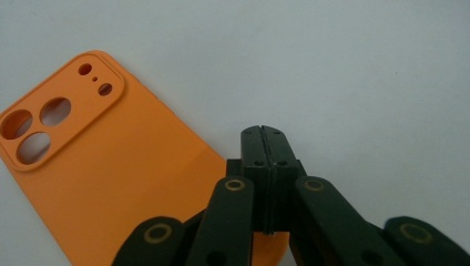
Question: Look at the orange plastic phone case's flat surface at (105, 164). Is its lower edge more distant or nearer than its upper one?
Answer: nearer

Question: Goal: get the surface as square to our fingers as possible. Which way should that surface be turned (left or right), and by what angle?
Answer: turn it 4° right

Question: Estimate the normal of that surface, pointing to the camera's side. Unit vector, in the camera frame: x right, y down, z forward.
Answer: x=-0.05, y=-0.33, z=-0.94

